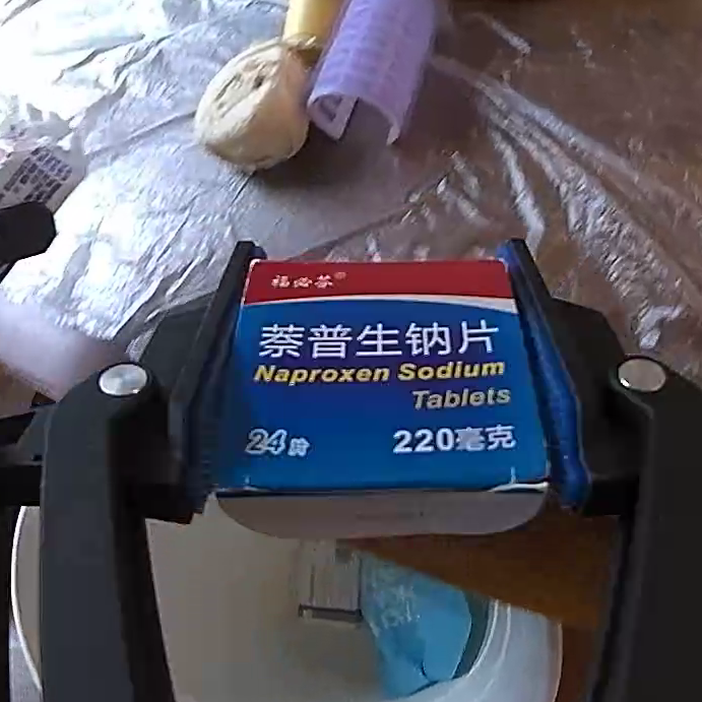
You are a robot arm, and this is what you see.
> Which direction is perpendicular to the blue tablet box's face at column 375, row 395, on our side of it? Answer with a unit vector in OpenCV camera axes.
(-0.07, -0.52, -0.85)
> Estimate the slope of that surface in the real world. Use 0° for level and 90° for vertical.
20 degrees
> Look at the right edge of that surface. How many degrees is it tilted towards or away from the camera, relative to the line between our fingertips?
1 degree towards
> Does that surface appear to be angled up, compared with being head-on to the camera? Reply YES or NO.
YES
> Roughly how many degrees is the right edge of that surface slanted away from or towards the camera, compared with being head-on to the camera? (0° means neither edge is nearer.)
3 degrees towards
